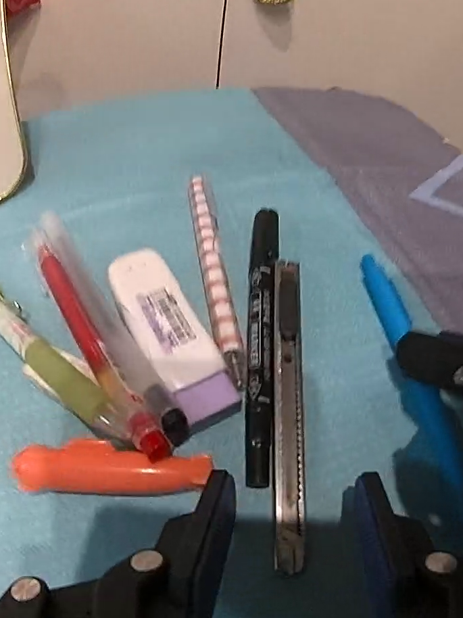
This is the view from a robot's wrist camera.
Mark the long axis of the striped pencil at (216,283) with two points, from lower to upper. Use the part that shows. (239,391) and (195,175)
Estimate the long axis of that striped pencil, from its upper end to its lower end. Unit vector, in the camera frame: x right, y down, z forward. x=0.18, y=0.75, z=-0.64
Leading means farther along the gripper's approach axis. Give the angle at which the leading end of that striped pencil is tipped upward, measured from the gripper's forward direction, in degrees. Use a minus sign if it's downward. 45
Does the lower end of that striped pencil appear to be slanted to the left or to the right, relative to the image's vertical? to the right
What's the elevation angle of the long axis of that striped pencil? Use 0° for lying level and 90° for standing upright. 1 deg
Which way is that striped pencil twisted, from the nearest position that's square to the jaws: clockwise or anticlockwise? anticlockwise
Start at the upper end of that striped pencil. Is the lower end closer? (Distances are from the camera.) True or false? true
